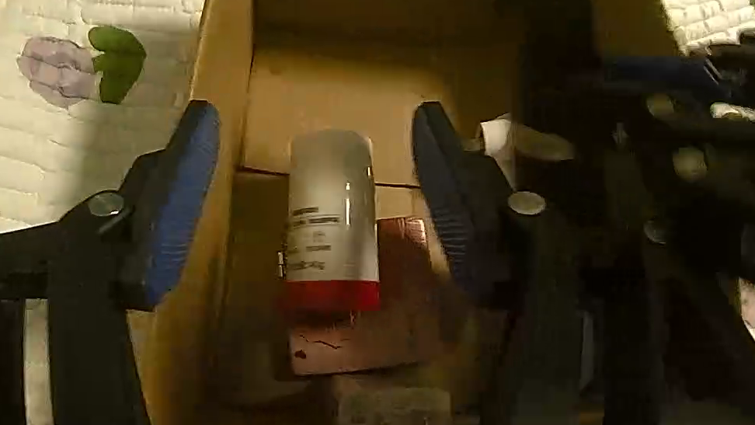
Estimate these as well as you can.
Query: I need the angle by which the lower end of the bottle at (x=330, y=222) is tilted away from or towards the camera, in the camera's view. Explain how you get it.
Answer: Ends: lower (x=330, y=315); upper (x=330, y=129)
Axis, upper to lower (right, down, forward): x=0.04, y=0.99, z=-0.14
Result: 7° towards the camera
